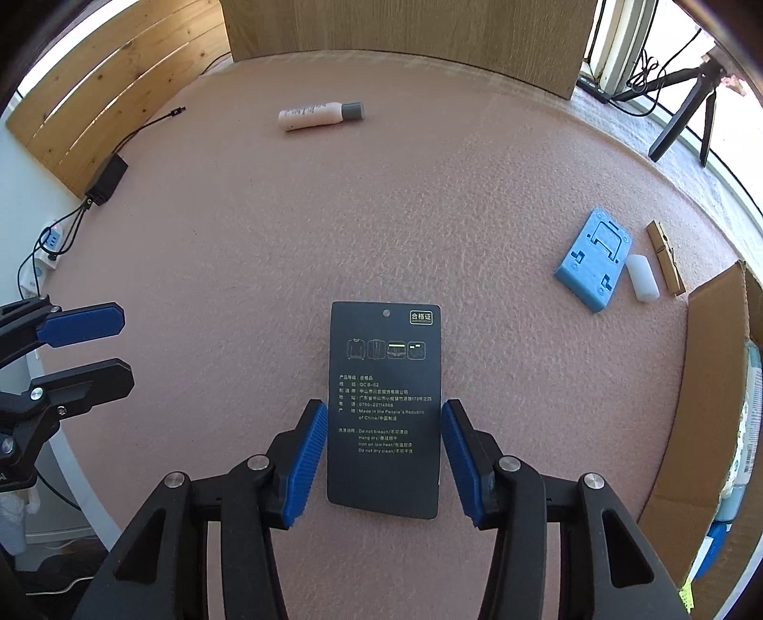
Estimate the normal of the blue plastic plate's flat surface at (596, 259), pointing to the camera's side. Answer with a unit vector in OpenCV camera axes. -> [-0.10, -0.36, -0.93]
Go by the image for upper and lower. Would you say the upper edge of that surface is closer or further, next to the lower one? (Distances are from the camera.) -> Further.
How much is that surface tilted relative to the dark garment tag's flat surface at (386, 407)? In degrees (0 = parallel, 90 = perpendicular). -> 4°.
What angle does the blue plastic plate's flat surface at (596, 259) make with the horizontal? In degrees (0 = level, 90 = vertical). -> 2°.
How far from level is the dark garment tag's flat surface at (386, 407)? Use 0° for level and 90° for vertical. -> 3°.
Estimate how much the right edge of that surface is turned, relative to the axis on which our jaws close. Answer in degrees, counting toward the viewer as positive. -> 2
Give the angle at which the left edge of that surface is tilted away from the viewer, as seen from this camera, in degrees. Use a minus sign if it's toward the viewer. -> 1
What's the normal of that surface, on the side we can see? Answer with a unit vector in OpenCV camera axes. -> [-0.04, -0.34, -0.94]
